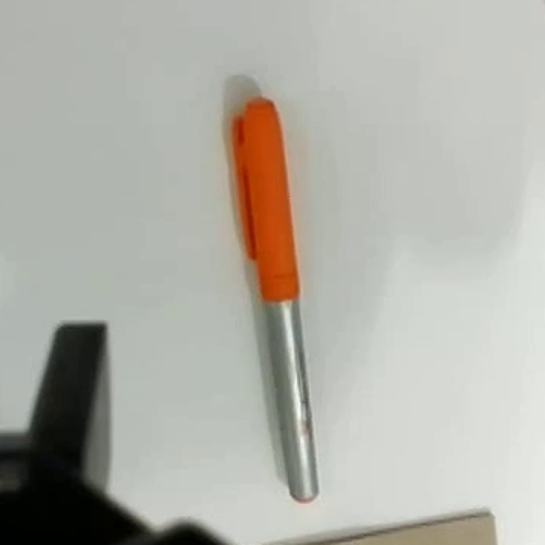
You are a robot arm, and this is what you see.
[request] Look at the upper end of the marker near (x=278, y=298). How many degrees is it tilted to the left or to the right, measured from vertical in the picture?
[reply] 7° to the left
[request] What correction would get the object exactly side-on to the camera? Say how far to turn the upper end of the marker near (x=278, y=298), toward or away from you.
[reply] Turn it 29° away from me
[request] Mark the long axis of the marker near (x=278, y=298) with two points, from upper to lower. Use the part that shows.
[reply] (x=252, y=100) and (x=305, y=501)
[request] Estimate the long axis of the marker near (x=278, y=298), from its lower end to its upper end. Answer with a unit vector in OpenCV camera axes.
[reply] (-0.12, -0.89, -0.44)
